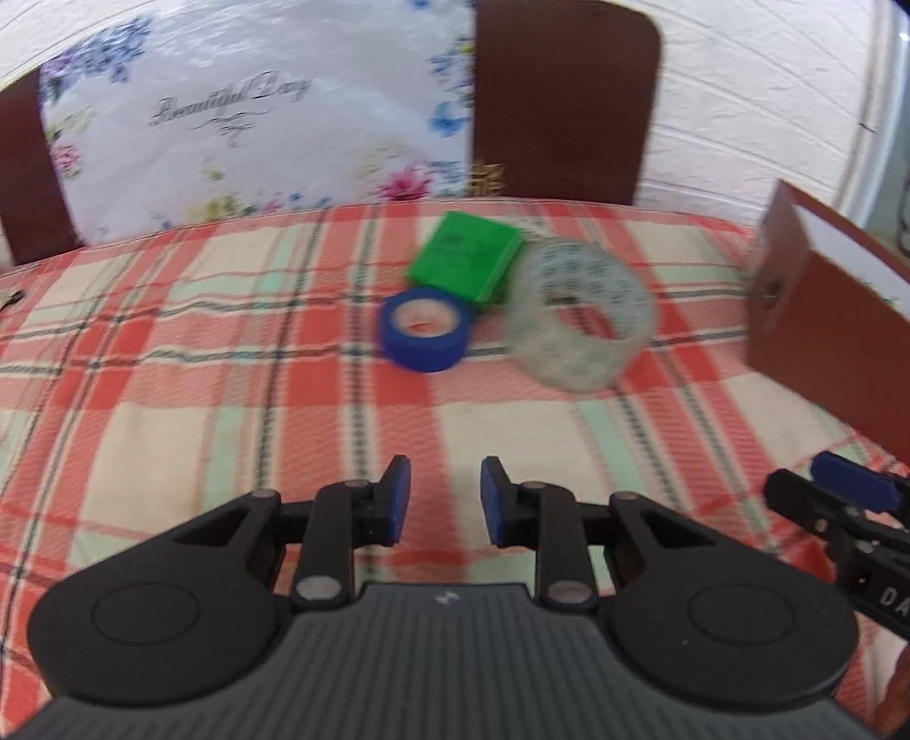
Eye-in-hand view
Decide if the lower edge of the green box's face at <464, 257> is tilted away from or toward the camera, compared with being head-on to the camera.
Toward the camera

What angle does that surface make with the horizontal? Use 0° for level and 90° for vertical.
30 degrees

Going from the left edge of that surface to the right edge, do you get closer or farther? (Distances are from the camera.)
Closer

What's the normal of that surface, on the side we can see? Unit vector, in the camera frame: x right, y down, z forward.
(-0.27, -0.33, -0.90)

